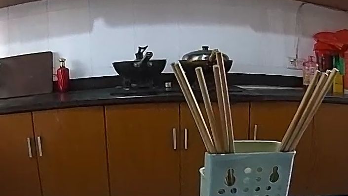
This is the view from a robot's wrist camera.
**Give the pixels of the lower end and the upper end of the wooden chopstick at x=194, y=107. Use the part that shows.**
x=212, y=154 and x=174, y=62

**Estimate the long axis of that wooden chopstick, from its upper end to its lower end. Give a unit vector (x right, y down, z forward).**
[0.39, 0.91, 0.17]

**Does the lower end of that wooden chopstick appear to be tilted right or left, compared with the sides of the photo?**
Right.

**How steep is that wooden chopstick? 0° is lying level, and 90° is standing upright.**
67°.

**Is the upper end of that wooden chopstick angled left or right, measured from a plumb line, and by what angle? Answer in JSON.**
{"direction": "left", "degrees": 22}

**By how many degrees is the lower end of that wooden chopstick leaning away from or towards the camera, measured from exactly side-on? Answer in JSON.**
{"direction": "away", "degrees": 13}

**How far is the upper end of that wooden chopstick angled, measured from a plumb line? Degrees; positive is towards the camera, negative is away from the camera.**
7

